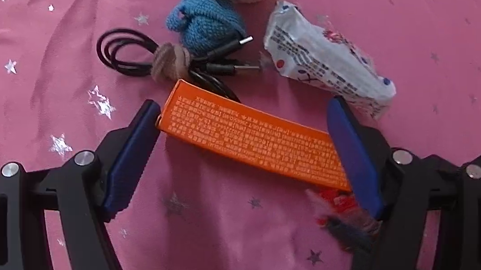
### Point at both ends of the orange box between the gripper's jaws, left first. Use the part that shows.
(165, 101) and (356, 172)

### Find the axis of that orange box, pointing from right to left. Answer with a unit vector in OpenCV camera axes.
(-0.91, -0.37, -0.19)

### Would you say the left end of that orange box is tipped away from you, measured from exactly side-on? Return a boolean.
false

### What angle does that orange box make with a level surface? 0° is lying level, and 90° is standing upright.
5 degrees

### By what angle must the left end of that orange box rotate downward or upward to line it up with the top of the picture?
turn it downward by 20 degrees

